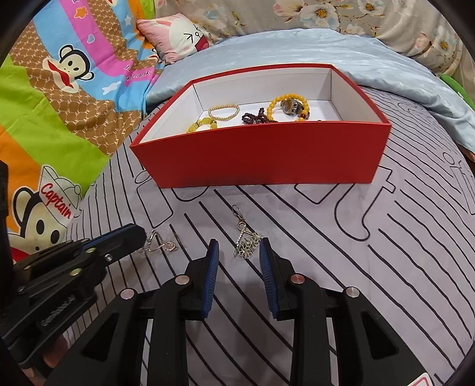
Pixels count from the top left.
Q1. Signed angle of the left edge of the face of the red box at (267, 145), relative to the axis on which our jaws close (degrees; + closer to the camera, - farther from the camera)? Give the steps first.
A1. Normal (right, down, forward): x=-0.14, y=0.81, z=-0.57
Line between the fingertips: x=1.00, y=0.00, z=0.00
Result: -8

